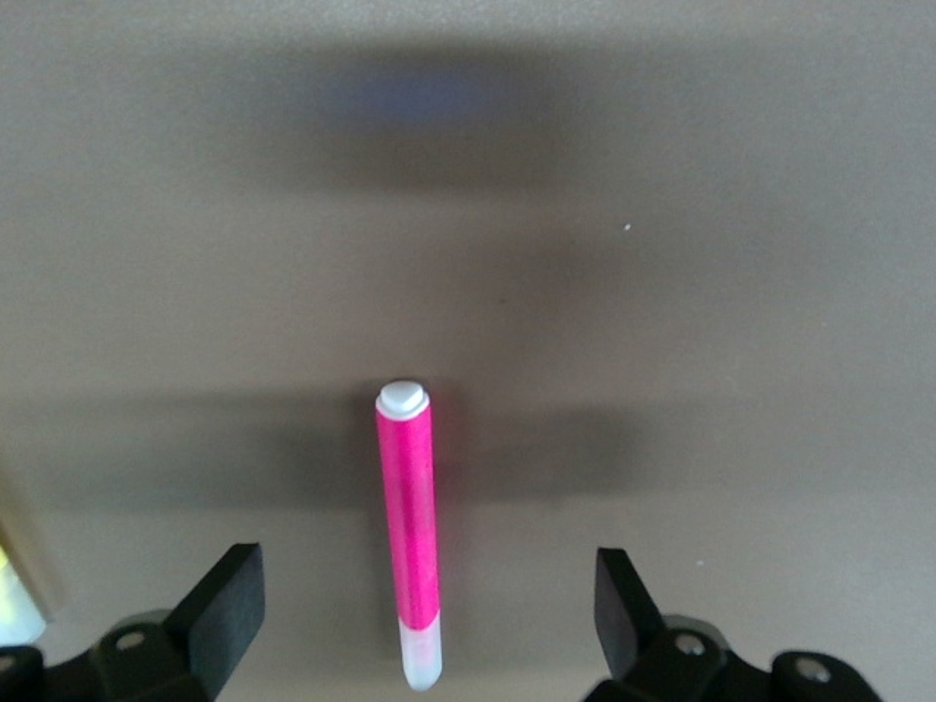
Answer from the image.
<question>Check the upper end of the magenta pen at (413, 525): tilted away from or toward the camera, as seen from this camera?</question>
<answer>toward</answer>
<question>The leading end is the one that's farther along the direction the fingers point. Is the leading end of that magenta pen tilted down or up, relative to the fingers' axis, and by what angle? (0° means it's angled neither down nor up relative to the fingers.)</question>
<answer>69 deg down</answer>
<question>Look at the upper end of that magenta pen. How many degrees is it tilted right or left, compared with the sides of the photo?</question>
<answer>4 deg left</answer>
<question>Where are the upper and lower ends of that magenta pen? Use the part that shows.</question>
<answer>(402, 381) and (425, 689)</answer>
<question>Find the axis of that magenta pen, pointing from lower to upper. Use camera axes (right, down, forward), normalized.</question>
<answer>(-0.01, -0.89, -0.46)</answer>
